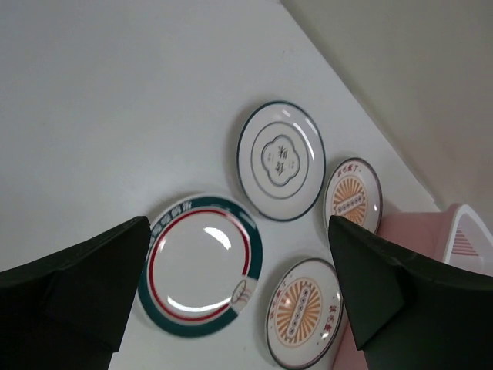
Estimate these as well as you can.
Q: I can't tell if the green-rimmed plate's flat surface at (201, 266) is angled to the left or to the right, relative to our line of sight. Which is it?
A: To the right
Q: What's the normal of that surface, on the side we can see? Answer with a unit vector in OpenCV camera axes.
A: (0.58, 0.01, -0.82)
